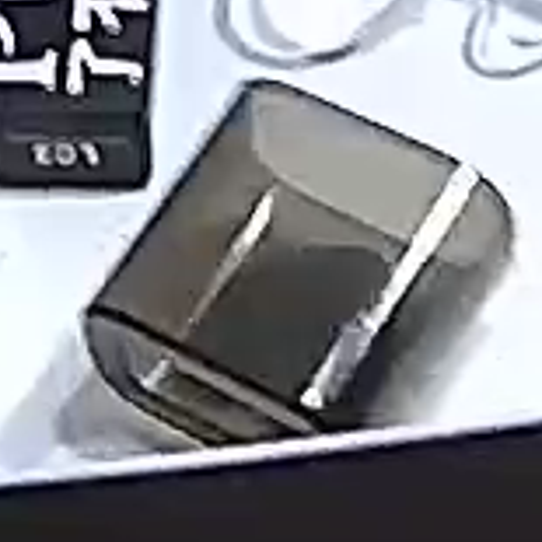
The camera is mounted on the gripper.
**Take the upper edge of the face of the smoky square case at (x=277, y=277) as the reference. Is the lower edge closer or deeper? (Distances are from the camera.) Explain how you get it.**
Normal (right, down, forward): x=-0.03, y=-0.47, z=-0.88
Result: Closer

